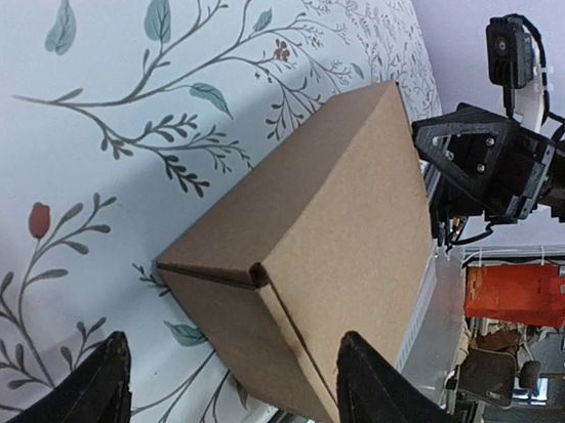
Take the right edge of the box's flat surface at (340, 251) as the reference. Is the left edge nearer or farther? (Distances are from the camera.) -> Nearer
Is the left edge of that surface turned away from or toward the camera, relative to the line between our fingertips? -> Toward
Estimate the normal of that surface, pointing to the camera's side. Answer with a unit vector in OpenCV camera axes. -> x=0.80, y=-0.05, z=-0.60
